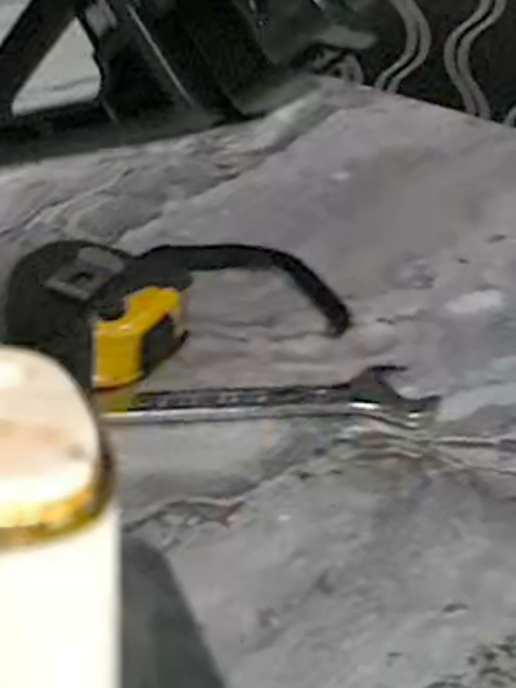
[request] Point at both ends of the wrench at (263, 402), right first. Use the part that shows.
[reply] (438, 394) and (98, 409)
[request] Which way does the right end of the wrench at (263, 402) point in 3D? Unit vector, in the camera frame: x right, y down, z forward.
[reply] (0.92, -0.06, 0.38)
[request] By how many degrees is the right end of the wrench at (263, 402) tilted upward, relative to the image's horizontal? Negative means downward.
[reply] 2
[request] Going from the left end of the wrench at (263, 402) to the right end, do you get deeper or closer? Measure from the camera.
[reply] Deeper
